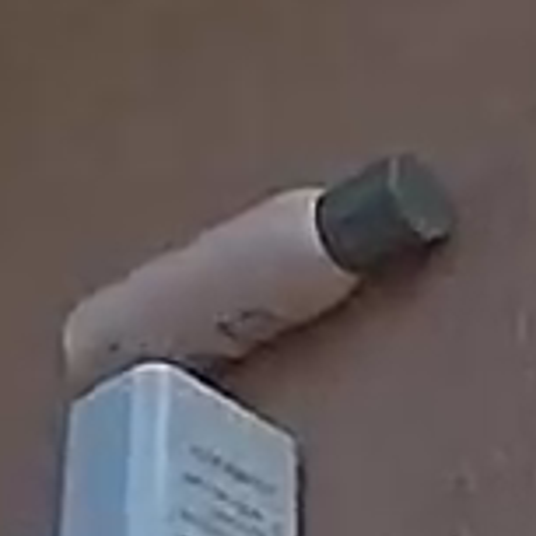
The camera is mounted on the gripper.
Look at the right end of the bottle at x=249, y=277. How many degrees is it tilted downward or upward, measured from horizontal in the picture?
Up by 24 degrees.
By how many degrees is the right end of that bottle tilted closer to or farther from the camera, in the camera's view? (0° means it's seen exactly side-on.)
Closer by 28 degrees.
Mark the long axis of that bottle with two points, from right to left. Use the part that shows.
x=446, y=193 and x=54, y=363
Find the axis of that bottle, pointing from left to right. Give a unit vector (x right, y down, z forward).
(0.82, -0.34, -0.46)
